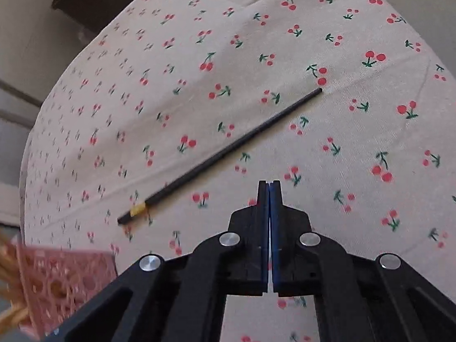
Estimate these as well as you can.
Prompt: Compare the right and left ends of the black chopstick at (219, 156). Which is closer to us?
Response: The right end.

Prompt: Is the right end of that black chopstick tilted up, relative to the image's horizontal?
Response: Yep.

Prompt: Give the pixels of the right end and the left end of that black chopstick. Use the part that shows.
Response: (321, 88) and (118, 223)

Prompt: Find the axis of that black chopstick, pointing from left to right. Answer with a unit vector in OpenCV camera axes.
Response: x=0.80, y=-0.51, z=-0.31

